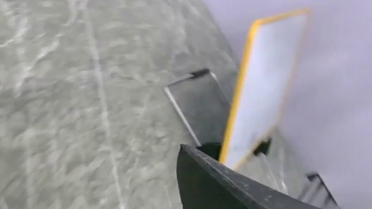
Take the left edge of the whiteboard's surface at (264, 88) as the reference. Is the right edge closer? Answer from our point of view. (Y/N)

N

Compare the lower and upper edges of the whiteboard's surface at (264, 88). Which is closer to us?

the upper edge

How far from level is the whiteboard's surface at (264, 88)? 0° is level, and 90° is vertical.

44 degrees

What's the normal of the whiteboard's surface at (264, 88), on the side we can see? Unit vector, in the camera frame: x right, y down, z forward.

(0.88, 0.30, -0.38)

